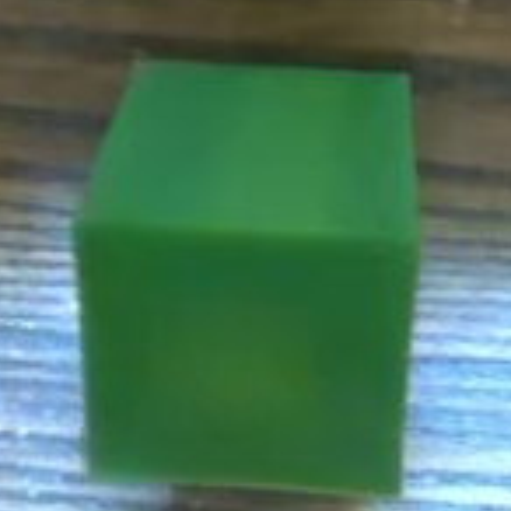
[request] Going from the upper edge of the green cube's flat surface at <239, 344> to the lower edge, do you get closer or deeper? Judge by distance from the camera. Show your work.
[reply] Normal (right, down, forward): (-0.11, 0.50, -0.86)
Result: Deeper
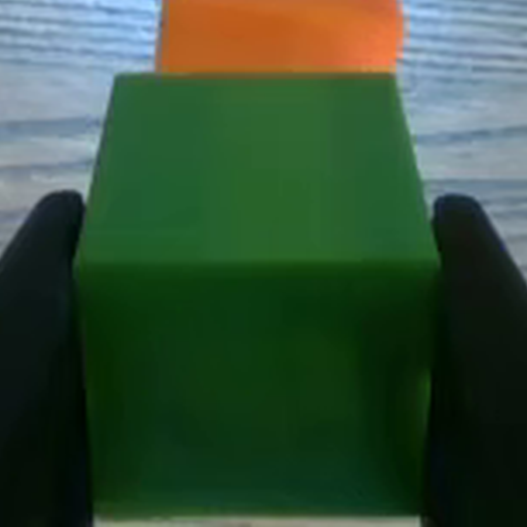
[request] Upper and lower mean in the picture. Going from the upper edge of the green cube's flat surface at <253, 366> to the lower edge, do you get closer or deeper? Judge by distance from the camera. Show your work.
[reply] Normal (right, down, forward): (0.01, 0.46, -0.89)
Result: Deeper
